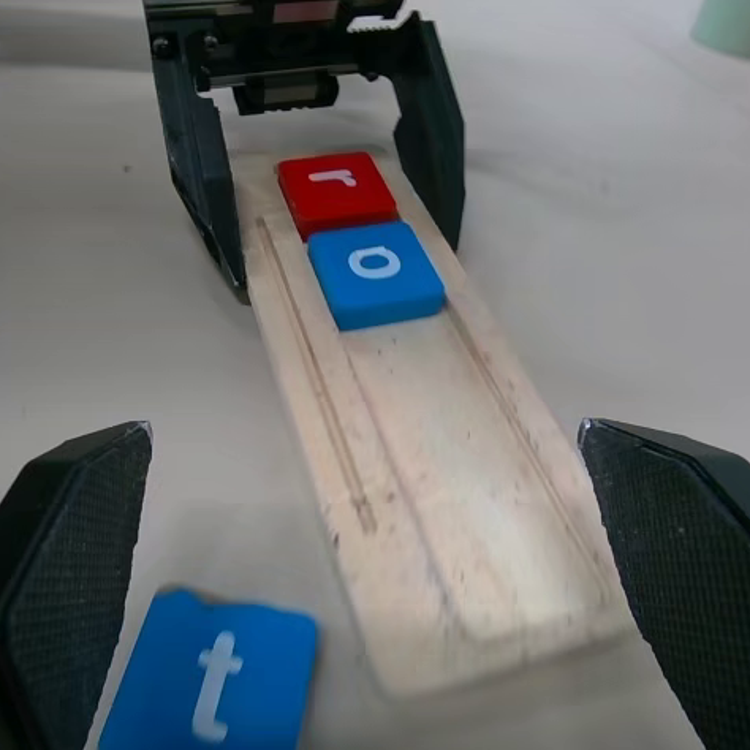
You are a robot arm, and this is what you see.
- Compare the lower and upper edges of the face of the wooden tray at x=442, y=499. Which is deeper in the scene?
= The upper edge.
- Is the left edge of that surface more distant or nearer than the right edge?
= Nearer.
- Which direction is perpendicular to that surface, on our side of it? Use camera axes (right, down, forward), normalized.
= (0.14, -0.65, -0.75)
